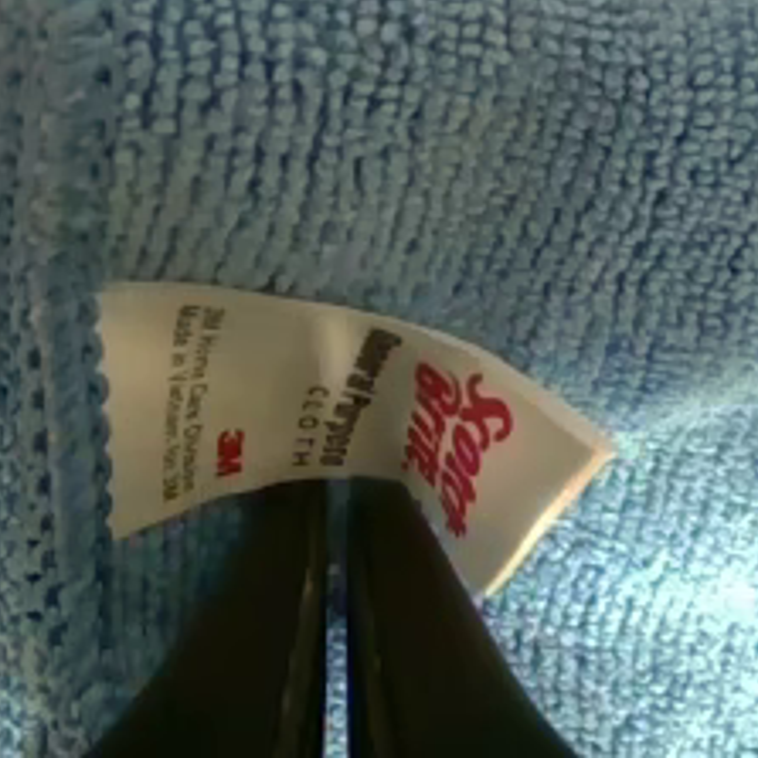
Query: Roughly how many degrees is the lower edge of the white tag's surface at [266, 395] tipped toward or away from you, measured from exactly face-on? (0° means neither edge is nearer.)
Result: 27 degrees away.
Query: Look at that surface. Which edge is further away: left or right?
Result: Right.
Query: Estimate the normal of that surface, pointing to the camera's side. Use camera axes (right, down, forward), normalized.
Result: x=0.30, y=0.43, z=-0.85
